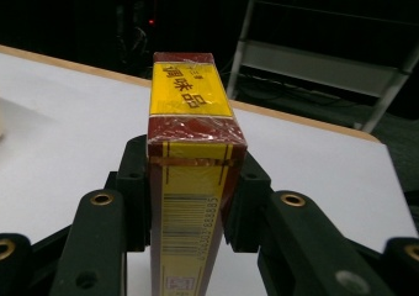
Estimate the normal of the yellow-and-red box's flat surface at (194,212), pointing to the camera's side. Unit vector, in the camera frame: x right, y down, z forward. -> x=0.13, y=0.54, z=-0.83
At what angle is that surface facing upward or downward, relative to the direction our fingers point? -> Down by 12°.
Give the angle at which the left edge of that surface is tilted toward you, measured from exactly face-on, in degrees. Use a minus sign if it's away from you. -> 6
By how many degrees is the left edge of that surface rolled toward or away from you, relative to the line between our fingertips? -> Away by 2°.
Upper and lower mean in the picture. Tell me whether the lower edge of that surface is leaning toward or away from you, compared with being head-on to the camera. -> Away.
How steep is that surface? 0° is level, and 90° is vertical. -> 83°.
